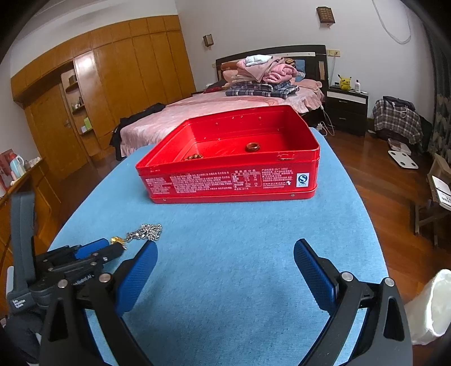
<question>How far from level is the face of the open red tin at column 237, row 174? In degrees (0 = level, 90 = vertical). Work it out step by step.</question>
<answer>Normal (right, down, forward): x=-0.17, y=0.60, z=-0.78
Up: x=-0.20, y=-0.80, z=-0.57
Result: 90 degrees</answer>
